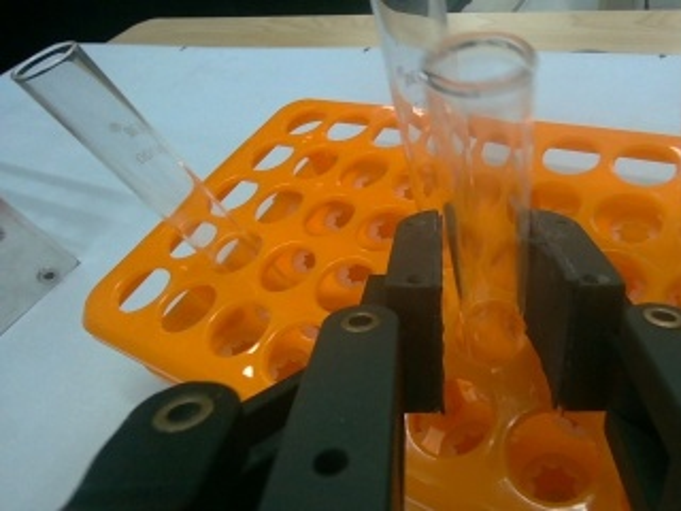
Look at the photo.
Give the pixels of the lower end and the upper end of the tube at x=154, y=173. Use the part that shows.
x=242, y=265 and x=38, y=53
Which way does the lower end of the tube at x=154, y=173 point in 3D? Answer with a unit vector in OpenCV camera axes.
[0.39, 0.60, 0.70]
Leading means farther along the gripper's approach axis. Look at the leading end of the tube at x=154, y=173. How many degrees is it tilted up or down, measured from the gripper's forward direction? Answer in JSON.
{"direction": "down", "degrees": 56}
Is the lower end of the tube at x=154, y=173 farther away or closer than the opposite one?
Farther away
